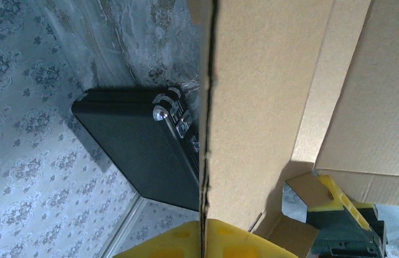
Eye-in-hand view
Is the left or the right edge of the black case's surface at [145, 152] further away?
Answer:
The left edge.
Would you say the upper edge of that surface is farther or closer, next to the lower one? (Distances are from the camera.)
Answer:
Closer.
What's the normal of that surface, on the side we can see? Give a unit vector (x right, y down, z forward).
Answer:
[-0.37, 0.70, -0.61]
